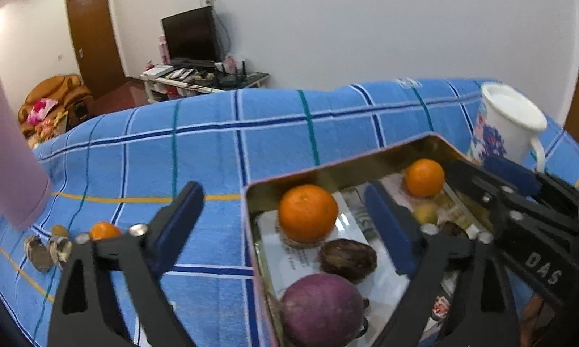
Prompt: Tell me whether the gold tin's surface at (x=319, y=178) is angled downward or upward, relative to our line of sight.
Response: Down.

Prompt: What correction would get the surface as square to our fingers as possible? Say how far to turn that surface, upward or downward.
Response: Turn it 17 degrees up.

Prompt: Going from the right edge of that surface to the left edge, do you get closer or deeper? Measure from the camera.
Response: Closer.

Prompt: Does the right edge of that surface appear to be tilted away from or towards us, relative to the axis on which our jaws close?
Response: Away.

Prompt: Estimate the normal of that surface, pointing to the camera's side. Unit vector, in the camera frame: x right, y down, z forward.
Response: [0.29, 0.68, -0.67]

